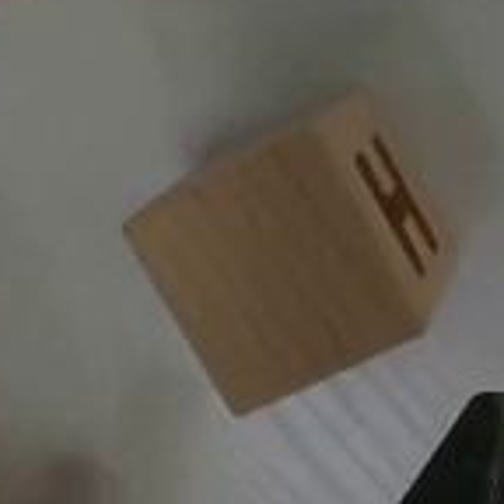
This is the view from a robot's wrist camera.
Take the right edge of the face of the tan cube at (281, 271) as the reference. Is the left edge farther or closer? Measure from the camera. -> Farther.
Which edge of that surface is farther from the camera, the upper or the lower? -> Lower.
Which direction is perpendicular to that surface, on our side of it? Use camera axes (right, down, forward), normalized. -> x=-0.28, y=0.28, z=-0.92
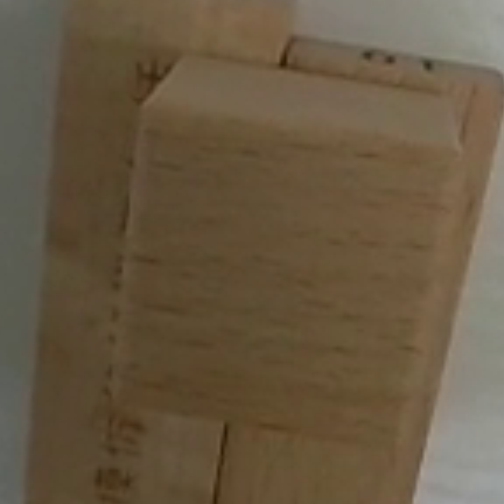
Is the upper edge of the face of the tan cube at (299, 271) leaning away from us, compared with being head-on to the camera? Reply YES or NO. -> NO
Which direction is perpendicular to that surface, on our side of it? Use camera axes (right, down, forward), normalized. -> x=-0.09, y=0.28, z=-0.96
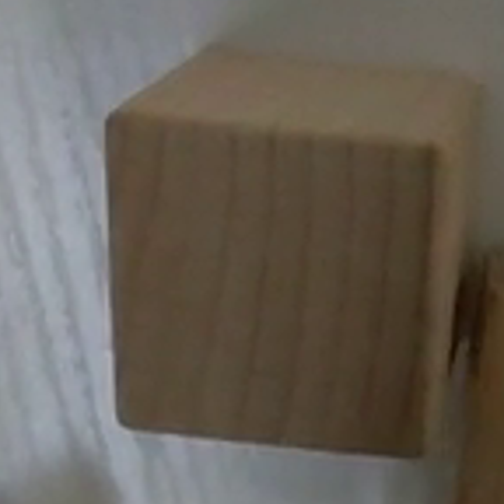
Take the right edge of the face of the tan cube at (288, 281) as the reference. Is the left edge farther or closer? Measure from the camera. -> Farther.
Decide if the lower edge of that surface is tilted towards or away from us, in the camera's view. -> Away.
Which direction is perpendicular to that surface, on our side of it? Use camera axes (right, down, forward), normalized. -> x=-0.22, y=0.30, z=-0.93
